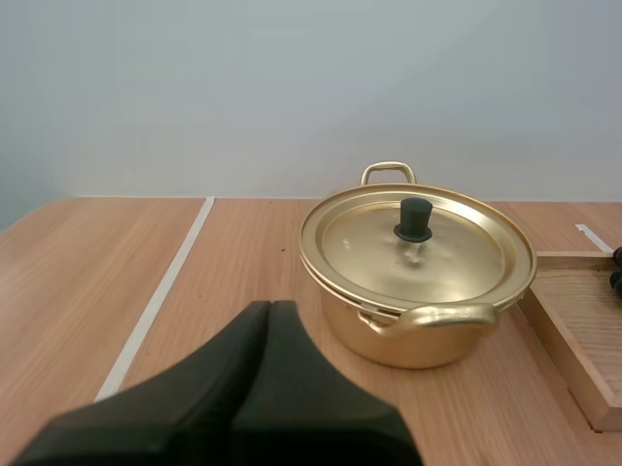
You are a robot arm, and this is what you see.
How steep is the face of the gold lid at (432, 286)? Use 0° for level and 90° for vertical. 0 deg
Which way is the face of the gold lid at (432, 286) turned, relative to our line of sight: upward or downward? upward
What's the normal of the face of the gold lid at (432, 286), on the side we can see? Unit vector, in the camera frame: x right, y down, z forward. (-0.02, -0.84, -0.53)
